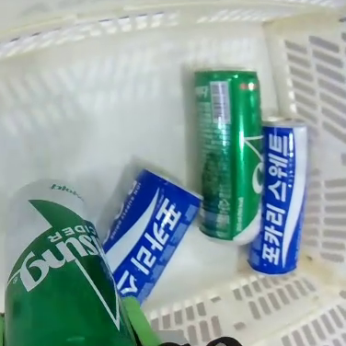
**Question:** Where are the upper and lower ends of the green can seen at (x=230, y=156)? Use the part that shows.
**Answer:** (x=225, y=69) and (x=227, y=243)

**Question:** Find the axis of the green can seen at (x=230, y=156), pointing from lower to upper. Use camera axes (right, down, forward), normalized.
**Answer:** (-0.03, -0.98, -0.20)

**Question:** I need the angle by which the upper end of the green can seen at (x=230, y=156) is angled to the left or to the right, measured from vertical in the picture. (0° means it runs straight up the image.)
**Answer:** 1° left

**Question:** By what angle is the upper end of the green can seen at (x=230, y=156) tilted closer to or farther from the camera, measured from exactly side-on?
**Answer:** 9° closer

